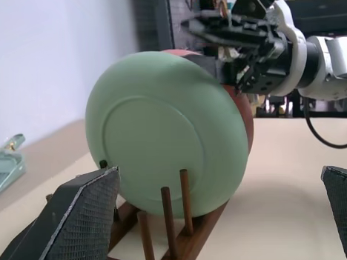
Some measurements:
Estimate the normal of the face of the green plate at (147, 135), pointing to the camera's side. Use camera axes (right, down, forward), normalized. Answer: [-0.43, 0.31, -0.85]
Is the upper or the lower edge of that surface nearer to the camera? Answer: upper
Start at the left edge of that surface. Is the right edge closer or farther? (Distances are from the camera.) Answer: closer
